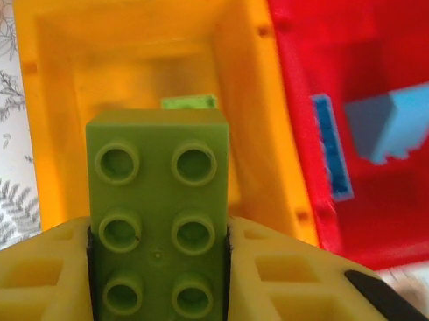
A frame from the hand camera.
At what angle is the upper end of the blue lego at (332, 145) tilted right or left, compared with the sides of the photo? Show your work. Ends: upper (320, 94); lower (344, 199)
Result: Left by 13°
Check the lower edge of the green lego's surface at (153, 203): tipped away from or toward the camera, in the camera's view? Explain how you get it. Normal (right, down, forward): x=0.13, y=0.27, z=-0.95
Result: Away
